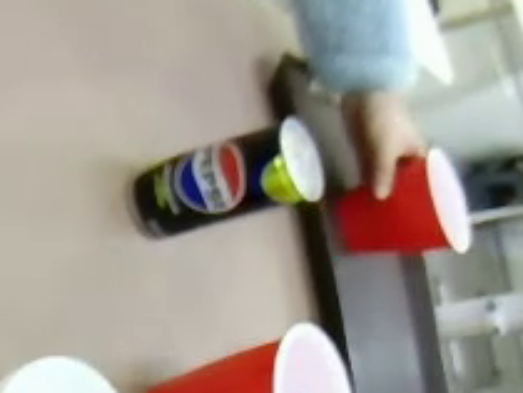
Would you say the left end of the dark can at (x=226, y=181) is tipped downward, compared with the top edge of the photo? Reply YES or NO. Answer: YES
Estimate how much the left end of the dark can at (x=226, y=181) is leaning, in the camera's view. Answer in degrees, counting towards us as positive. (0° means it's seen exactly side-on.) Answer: -26
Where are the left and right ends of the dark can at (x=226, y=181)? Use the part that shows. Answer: (x=132, y=207) and (x=320, y=156)
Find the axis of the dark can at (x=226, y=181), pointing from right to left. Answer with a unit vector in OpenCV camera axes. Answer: (-0.88, 0.24, 0.41)
